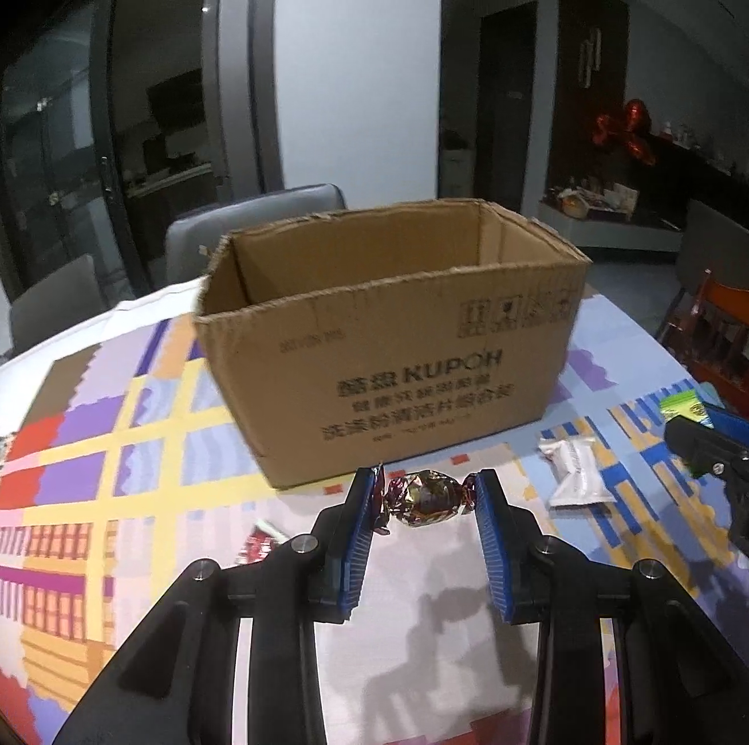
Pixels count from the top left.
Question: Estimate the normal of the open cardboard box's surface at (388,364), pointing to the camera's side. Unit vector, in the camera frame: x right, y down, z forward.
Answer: (0.23, 0.64, -0.74)

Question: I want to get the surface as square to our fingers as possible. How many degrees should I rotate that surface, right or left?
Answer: Turn it left by 21°

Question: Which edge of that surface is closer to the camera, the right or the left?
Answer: Left

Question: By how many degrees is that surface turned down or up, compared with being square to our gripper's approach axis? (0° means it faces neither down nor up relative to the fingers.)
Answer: Down by 30°

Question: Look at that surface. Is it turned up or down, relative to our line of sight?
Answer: Down

